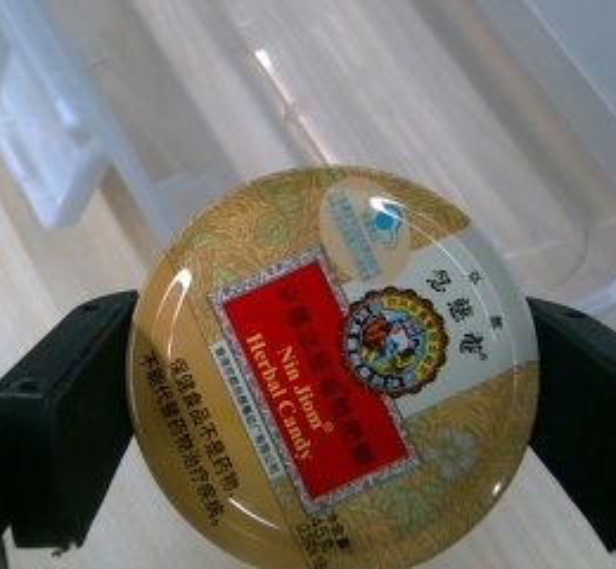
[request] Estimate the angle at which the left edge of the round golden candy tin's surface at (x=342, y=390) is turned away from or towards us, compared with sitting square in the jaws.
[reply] 2 degrees away from us.
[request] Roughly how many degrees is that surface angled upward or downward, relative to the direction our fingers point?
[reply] 21 degrees upward.
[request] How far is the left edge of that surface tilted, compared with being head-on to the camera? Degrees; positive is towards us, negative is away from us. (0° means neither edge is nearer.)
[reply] 6
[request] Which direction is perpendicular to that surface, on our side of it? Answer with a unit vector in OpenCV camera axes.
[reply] (0.05, -0.05, -1.00)
